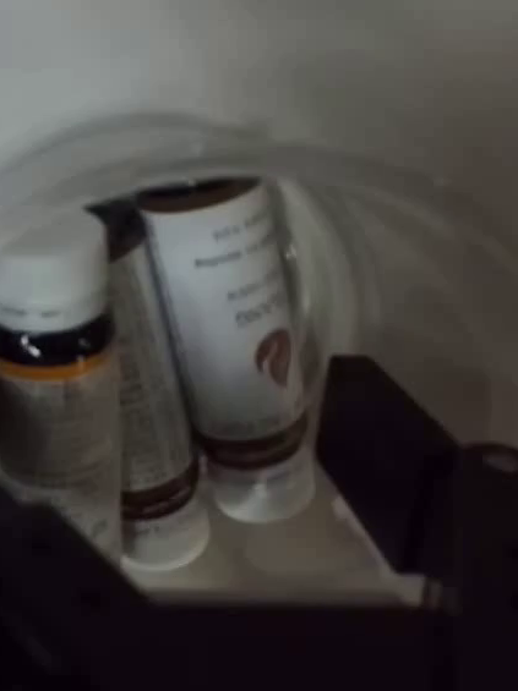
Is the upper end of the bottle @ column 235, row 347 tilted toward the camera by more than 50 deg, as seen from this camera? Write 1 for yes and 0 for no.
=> 0
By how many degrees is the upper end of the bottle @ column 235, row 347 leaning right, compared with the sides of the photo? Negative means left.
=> -11
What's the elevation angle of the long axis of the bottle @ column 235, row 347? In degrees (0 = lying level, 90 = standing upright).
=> 0 deg
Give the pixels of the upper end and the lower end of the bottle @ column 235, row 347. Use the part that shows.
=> column 202, row 180 and column 269, row 521
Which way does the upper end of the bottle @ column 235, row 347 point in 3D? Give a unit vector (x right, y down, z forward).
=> [-0.15, -0.87, -0.48]
